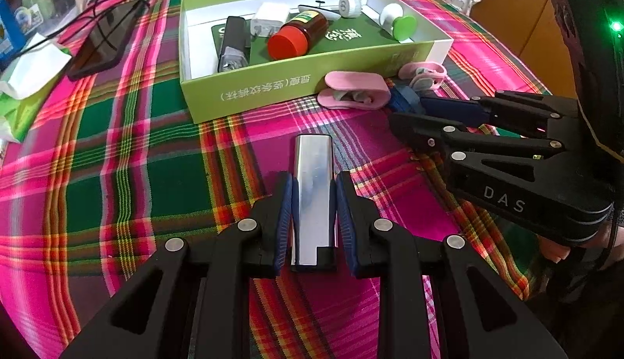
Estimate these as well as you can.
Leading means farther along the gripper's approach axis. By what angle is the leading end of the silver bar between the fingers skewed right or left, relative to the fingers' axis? 0°.
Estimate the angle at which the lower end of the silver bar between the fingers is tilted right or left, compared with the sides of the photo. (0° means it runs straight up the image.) 0°.
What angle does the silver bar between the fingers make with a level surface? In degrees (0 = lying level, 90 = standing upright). 1°.
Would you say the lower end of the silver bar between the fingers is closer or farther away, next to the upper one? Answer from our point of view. Closer.
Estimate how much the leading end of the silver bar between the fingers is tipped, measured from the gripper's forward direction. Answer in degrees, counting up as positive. 35
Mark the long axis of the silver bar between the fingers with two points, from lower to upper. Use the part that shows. 315,270 and 314,134
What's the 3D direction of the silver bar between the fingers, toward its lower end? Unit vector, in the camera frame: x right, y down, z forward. (0.00, 0.91, -0.42)
